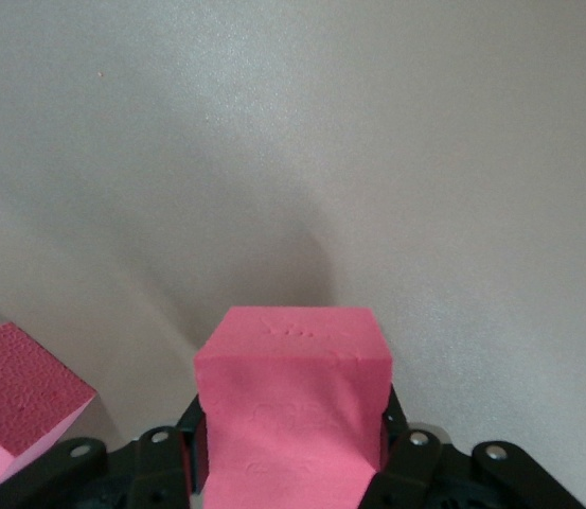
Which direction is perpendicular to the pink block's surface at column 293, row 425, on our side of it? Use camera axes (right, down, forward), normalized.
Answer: x=-0.04, y=0.17, z=-0.98
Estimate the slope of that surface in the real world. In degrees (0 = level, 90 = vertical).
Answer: 2 degrees
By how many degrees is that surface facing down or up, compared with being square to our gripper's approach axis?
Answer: Down by 6 degrees
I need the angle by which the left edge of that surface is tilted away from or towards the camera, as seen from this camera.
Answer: Away by 2 degrees
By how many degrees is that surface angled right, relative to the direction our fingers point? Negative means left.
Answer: 2
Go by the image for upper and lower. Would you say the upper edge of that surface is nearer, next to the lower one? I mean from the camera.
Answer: Yes
